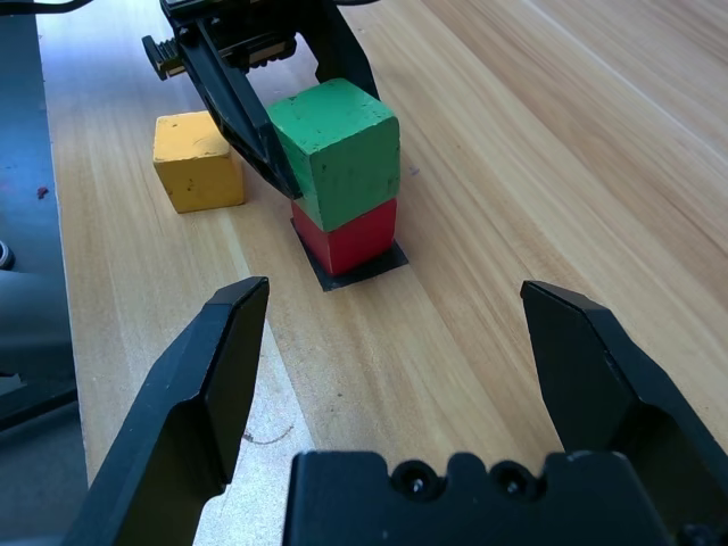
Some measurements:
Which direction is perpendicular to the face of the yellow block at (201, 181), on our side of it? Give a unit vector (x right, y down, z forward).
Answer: (0.17, 0.78, -0.60)
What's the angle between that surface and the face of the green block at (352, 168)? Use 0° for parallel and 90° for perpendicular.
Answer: 25°
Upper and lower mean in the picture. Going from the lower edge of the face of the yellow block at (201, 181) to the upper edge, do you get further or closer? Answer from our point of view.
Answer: Closer
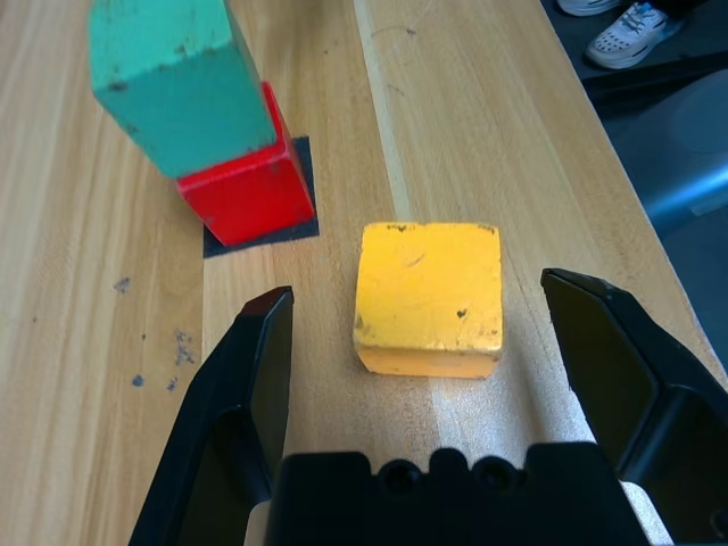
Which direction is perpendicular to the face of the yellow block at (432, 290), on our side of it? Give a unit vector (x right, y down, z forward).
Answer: (-0.12, -0.40, -0.91)
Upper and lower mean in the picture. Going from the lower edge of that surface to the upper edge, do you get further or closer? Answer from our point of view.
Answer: Further
